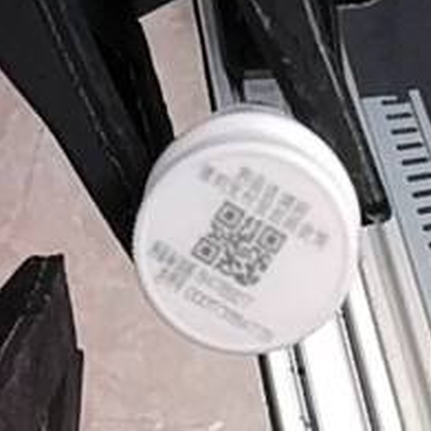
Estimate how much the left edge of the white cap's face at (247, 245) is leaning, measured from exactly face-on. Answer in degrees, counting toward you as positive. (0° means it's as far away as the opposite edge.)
-4

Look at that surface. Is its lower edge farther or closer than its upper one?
farther

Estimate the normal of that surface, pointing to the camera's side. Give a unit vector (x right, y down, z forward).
(-0.10, 0.22, -0.97)

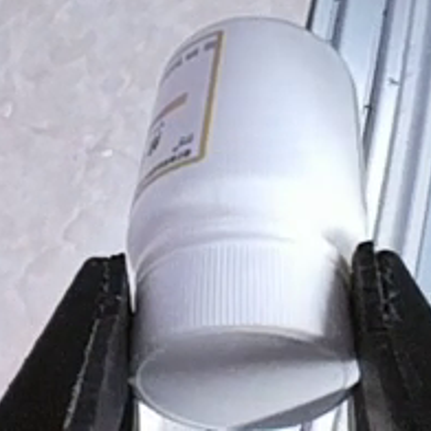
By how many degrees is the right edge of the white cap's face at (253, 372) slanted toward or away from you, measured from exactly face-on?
4° away

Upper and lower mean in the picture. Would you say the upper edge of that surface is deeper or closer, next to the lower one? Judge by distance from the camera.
closer

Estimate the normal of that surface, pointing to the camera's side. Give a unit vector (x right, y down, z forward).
(0.00, 0.67, -0.75)

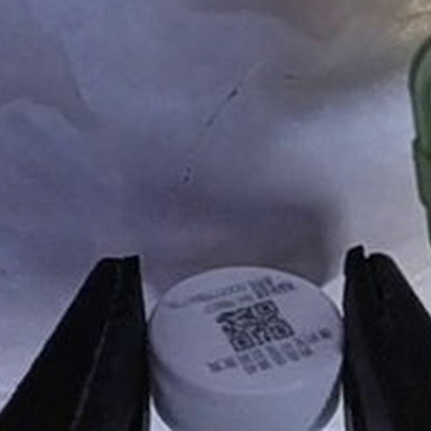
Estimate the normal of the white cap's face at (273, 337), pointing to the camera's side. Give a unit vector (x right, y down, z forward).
(-0.02, -0.69, -0.72)

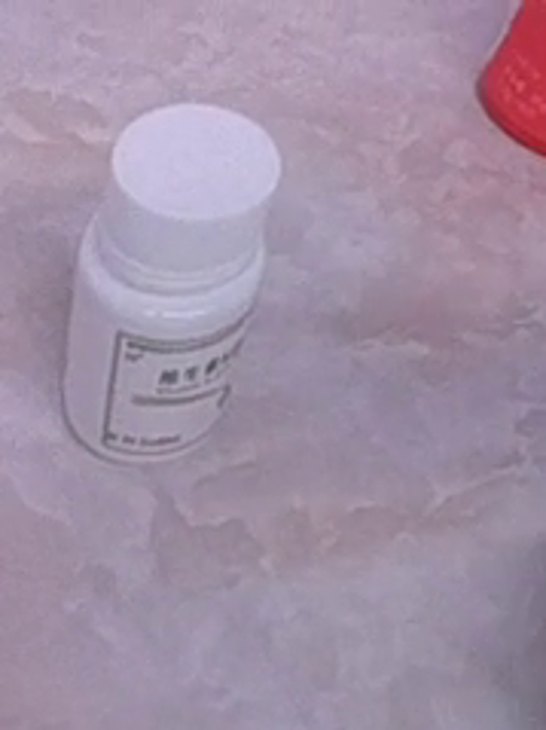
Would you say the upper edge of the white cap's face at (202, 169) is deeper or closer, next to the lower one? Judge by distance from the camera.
deeper

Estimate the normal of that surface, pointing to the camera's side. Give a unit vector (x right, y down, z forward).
(0.20, -0.59, -0.78)

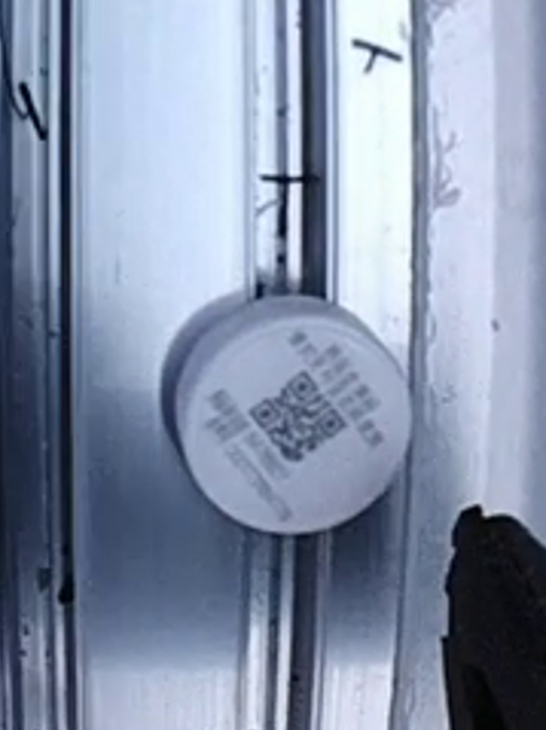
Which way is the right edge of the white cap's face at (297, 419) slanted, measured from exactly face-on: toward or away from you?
away

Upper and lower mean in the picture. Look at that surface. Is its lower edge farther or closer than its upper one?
farther

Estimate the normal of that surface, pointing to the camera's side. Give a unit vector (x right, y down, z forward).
(0.15, 0.19, -0.97)

